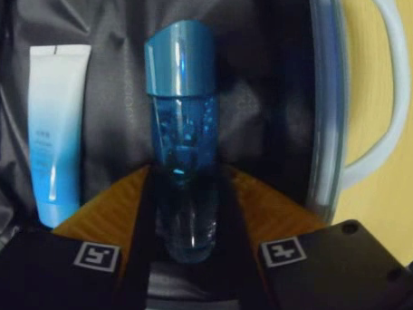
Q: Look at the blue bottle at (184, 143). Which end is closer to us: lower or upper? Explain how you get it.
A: Ends: upper (178, 20); lower (192, 263)
Axis, lower to upper (right, down, forward): x=-0.03, y=-0.92, z=-0.40
Result: the upper end
